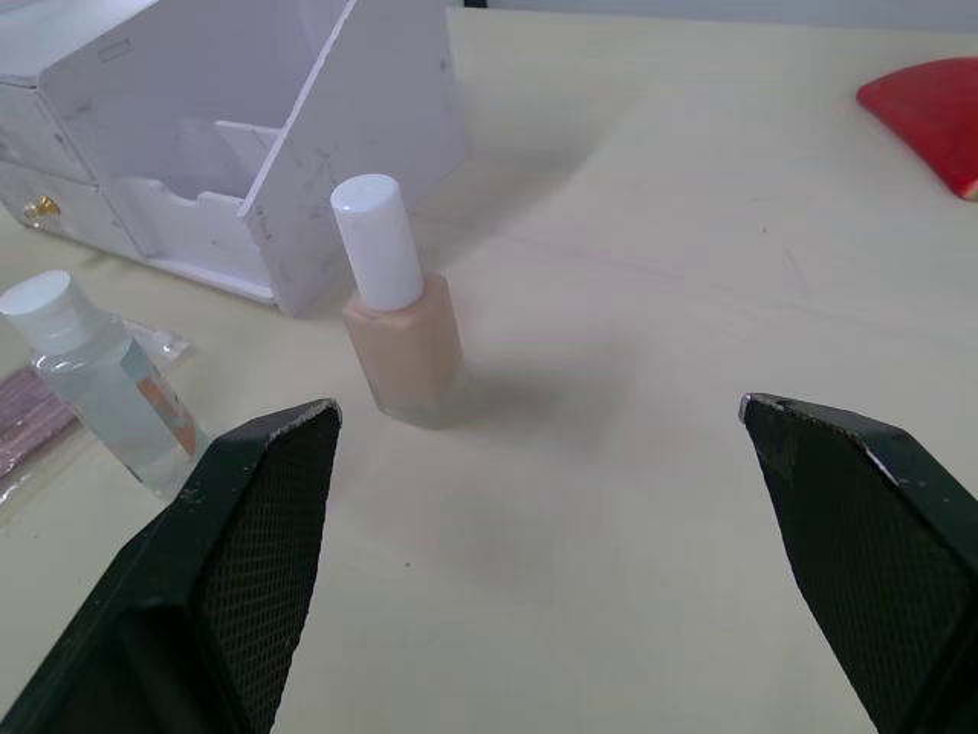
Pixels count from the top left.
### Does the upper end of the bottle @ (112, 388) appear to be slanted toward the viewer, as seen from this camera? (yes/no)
Yes

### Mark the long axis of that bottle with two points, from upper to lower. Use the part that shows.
(23, 282) and (192, 483)

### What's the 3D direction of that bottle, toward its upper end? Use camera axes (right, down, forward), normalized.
x=-0.15, y=-0.71, z=-0.69

